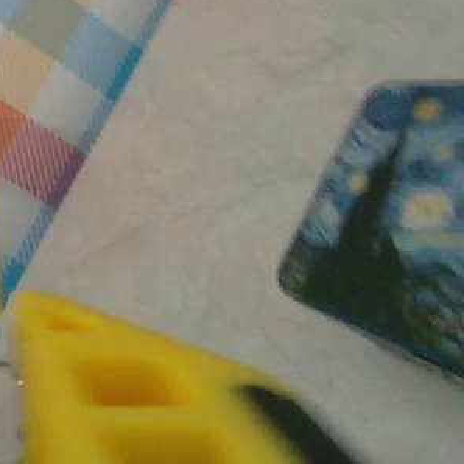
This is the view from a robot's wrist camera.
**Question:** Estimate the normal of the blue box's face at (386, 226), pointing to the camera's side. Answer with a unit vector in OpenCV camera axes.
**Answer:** x=-0.66, y=-0.43, z=-0.62

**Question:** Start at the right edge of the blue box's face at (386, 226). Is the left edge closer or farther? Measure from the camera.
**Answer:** farther

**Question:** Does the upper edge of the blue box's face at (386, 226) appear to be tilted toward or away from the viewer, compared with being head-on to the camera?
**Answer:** away from the viewer

